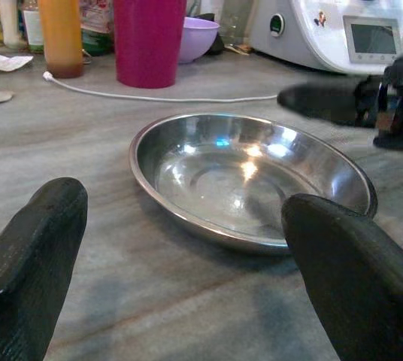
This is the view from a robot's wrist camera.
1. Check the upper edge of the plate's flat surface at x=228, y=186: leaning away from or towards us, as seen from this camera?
away
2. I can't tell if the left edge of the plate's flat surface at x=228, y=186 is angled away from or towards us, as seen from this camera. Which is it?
towards
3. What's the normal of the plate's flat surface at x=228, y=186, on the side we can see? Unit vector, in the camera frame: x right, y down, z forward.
(0.14, -0.79, -0.60)
